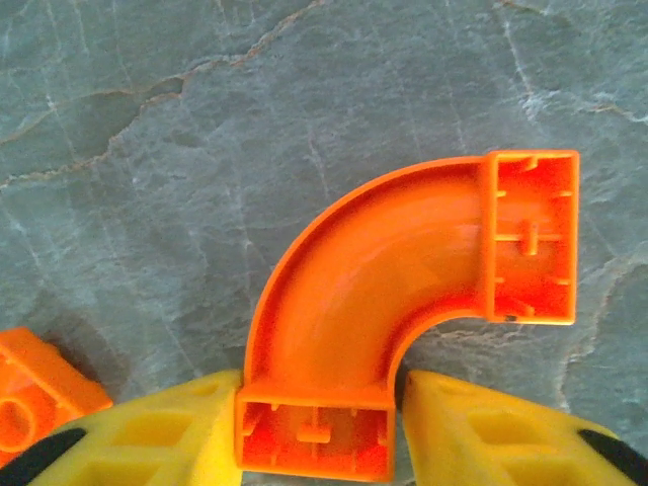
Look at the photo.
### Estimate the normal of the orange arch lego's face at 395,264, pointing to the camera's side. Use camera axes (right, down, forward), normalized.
(-0.13, 0.03, -0.99)

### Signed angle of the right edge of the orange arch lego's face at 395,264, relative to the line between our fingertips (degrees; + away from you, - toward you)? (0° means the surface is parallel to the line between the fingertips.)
-7

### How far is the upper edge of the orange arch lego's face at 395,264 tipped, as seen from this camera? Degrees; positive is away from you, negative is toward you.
-5

